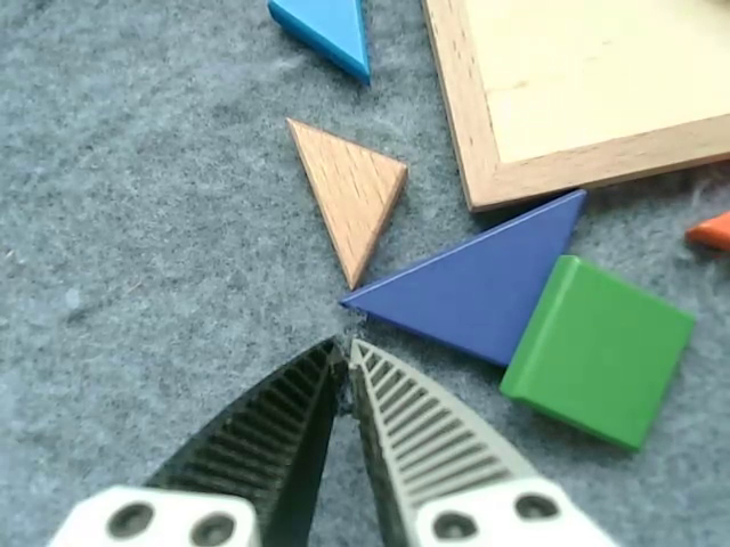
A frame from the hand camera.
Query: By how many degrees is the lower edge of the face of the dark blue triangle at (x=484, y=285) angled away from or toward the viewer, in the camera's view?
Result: 3 degrees toward
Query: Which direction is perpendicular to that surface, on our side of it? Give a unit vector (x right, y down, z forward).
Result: (-0.08, -0.08, -0.99)
